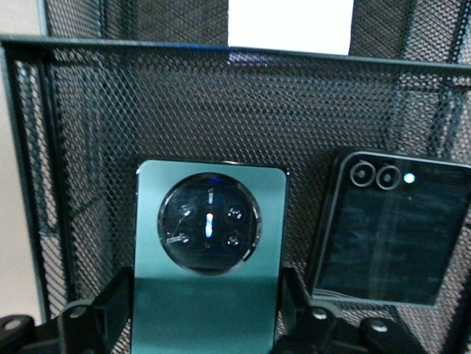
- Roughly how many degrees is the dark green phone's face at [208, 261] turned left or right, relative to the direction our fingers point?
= 0 degrees
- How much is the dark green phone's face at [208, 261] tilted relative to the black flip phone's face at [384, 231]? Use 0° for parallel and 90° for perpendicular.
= 14 degrees
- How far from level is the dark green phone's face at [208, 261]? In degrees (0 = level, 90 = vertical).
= 11 degrees
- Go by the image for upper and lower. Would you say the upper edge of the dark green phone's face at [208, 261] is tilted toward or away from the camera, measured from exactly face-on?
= toward
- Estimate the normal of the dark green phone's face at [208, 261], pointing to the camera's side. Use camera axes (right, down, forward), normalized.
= [0.02, 0.09, -1.00]
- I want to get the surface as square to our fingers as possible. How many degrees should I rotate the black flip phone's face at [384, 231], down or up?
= turn it up by 12 degrees
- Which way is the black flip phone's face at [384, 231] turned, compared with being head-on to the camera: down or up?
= down
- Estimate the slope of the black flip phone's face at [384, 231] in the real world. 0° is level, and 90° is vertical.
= 4 degrees
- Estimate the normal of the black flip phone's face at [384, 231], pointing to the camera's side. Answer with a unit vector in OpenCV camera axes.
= [0.03, 0.33, -0.94]
